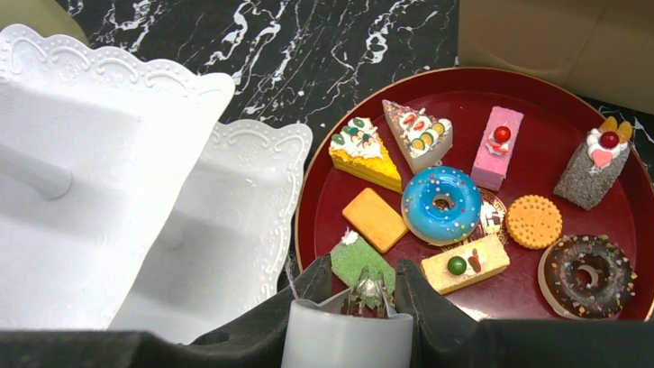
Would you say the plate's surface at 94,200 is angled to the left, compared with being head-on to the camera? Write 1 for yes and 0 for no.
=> 1
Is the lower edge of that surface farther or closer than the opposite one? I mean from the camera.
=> Closer
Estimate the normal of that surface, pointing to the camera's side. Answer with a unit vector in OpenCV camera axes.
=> [-0.23, -0.38, -0.89]
